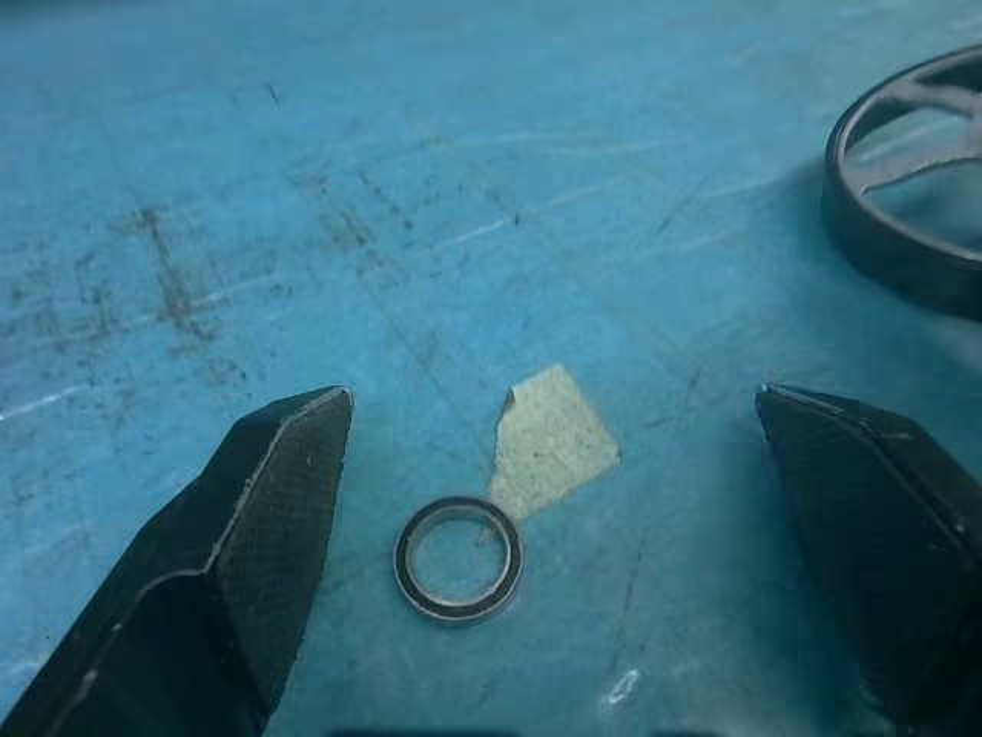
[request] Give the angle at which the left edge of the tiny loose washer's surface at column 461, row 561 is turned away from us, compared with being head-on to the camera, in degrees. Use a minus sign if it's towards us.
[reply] 6
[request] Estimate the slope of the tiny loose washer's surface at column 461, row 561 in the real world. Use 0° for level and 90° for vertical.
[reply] 2 degrees.
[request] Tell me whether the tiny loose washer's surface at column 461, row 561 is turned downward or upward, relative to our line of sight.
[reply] Up.
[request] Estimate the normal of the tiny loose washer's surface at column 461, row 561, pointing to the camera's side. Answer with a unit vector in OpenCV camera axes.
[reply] x=-0.05, y=-0.66, z=-0.75
